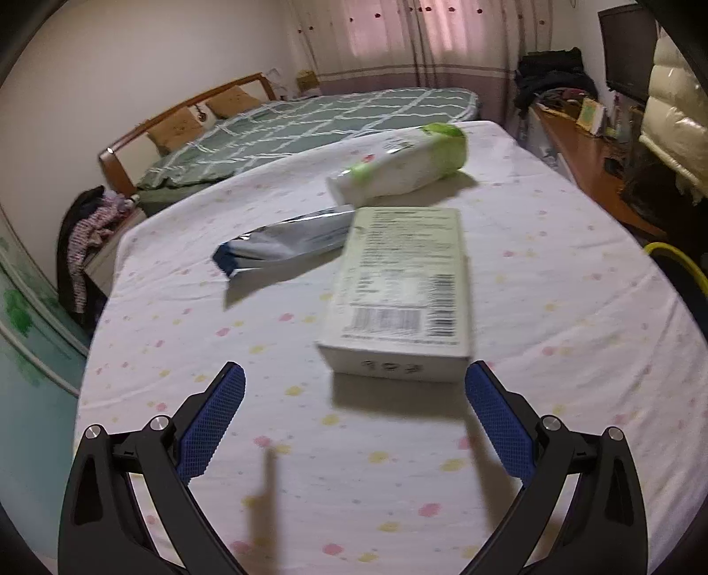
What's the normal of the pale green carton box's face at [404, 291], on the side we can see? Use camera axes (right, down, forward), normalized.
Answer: x=-0.15, y=-0.64, z=-0.75
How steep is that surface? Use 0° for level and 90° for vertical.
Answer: 1°
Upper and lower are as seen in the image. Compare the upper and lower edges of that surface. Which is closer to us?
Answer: lower
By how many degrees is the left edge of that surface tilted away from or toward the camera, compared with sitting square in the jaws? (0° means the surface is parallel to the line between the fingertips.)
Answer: 10° away
